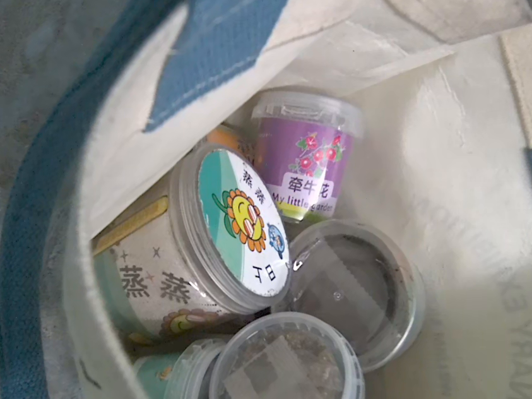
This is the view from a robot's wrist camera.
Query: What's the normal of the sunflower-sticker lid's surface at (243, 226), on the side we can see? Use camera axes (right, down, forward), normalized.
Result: [0.70, -0.34, -0.63]
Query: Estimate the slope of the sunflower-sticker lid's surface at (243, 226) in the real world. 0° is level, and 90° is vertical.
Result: 17°
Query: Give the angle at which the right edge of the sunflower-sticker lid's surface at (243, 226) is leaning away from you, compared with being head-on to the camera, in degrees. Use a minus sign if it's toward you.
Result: 45
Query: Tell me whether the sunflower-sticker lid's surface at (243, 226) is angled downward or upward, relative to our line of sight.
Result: Upward
